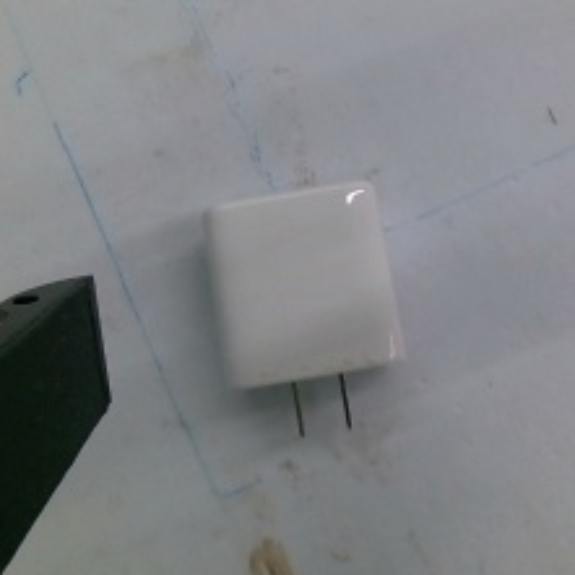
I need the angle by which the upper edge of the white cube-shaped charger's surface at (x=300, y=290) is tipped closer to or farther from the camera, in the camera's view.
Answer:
8 deg farther
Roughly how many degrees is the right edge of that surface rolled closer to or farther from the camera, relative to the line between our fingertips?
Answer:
0 deg
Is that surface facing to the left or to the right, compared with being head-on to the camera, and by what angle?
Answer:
2 deg left
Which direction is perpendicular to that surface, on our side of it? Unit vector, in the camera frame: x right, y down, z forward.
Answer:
x=-0.06, y=-0.15, z=-0.99
